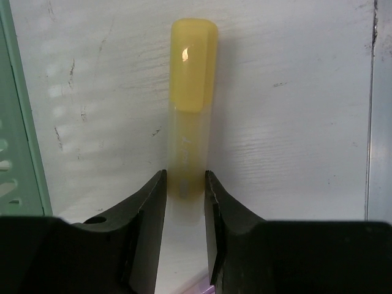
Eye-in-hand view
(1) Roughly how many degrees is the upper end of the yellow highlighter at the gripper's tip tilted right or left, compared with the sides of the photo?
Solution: 3 degrees right
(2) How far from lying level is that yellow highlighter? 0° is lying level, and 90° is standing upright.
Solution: 5 degrees
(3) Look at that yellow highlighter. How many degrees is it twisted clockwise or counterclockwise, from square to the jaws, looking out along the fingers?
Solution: 3 degrees clockwise
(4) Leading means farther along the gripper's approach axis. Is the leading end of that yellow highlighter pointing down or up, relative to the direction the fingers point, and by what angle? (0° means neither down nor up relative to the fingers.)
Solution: 62 degrees up
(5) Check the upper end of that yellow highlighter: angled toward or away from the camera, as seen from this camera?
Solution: toward the camera
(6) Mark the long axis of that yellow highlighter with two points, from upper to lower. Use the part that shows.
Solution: (193, 18) and (183, 222)
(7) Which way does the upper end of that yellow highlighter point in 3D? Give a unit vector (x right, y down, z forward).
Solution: [0.06, -0.93, -0.37]
